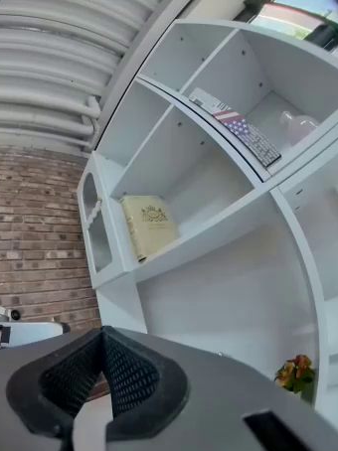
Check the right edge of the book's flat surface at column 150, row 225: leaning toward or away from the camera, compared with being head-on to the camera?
Away

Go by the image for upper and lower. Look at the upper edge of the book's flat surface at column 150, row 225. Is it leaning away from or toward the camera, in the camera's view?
Away

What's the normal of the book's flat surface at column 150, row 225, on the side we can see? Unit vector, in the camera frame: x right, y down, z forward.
(0.49, -0.51, -0.71)

